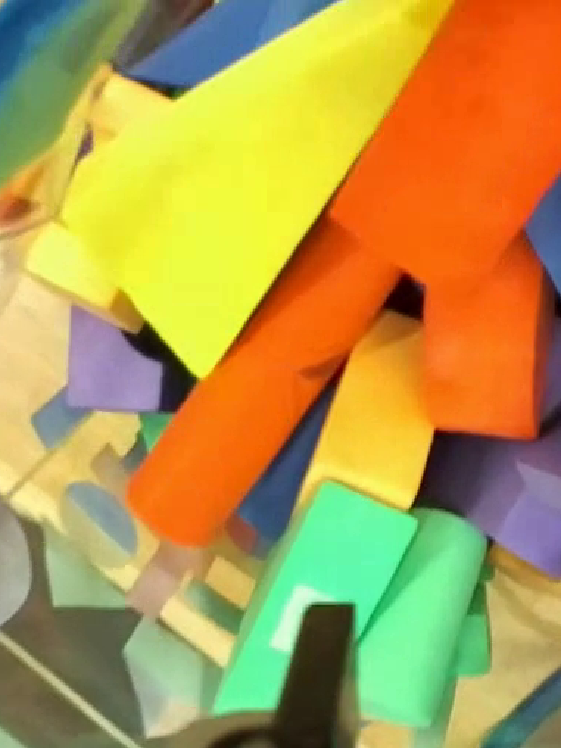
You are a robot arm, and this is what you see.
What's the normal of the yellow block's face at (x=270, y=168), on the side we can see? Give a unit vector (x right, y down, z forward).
(-0.44, 0.37, -0.82)

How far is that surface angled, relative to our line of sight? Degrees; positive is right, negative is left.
-27

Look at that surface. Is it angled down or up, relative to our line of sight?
down

